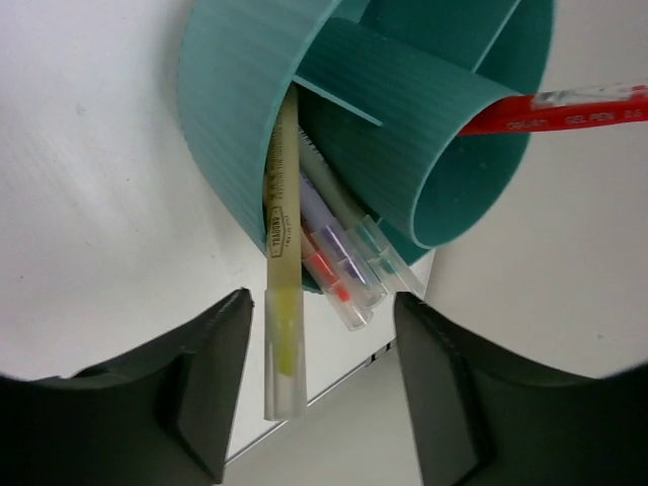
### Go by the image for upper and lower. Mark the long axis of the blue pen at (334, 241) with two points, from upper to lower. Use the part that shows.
(293, 177) and (375, 305)

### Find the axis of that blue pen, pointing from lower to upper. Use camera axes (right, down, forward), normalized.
[-0.54, -0.84, 0.00]

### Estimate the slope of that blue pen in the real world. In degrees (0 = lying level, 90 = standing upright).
53°

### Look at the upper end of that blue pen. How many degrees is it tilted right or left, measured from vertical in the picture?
33° left

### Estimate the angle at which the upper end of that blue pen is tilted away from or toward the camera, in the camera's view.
1° toward

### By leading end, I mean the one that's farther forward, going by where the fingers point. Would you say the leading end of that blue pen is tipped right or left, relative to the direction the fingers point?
left

